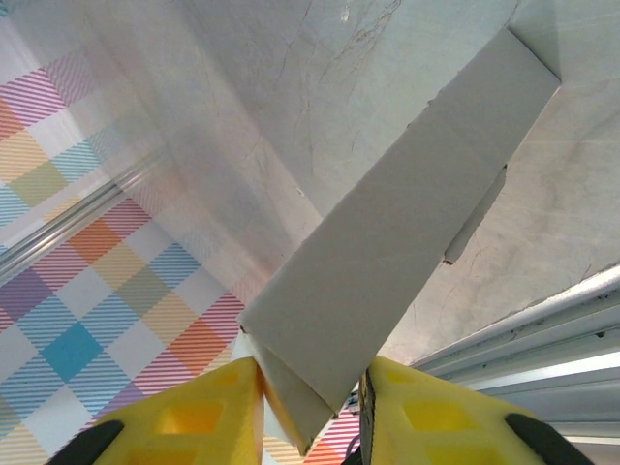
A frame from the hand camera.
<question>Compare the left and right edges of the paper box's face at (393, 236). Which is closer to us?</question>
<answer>Left</answer>
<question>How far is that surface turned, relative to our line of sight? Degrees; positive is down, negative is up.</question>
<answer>-18</answer>
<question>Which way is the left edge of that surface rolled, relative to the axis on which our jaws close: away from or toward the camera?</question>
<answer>Toward</answer>
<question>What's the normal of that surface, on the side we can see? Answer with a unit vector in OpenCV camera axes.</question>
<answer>(0.23, -0.29, -0.93)</answer>
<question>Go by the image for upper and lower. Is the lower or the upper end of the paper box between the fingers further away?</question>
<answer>Upper</answer>
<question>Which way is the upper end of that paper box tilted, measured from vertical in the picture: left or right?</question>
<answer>Right</answer>
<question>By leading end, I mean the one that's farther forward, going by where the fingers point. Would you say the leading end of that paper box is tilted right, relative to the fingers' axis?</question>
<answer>Yes</answer>
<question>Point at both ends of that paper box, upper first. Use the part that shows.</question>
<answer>(533, 44) and (257, 414)</answer>
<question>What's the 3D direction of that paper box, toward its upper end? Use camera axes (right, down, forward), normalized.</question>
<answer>(0.61, -0.71, 0.36)</answer>
